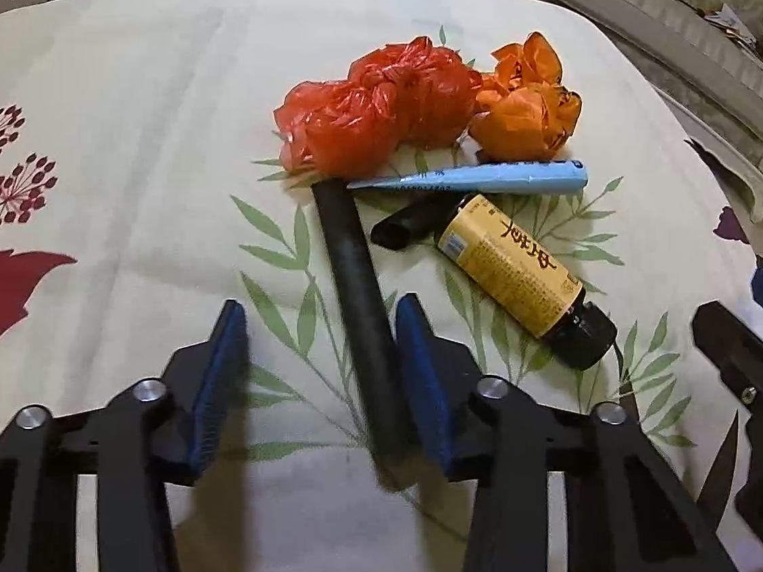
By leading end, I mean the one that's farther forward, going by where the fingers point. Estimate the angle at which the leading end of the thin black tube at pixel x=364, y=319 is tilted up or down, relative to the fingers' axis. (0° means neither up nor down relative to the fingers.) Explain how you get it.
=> Ends: upper x=330, y=179; lower x=396, y=459
Axis, lower to upper (right, down, forward): [-0.24, -0.89, 0.39]
Fingers: [-0.15, -0.44, 0.89]
Result: Up by 39 degrees.
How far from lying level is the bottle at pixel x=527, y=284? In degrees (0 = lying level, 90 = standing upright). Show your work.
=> Ends: right x=599, y=359; left x=451, y=211
Axis, left to right (right, down, forward): [0.69, 0.71, -0.14]
Up: [0.16, -0.45, -0.88]
Result: 5 degrees.
